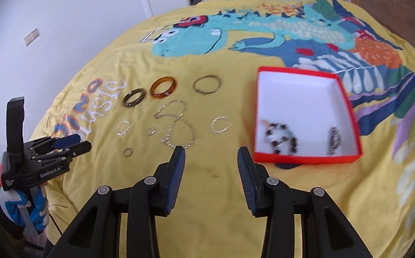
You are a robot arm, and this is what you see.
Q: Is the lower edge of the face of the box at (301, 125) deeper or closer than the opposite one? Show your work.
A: Normal (right, down, forward): [-0.19, -0.53, -0.82]
Result: closer
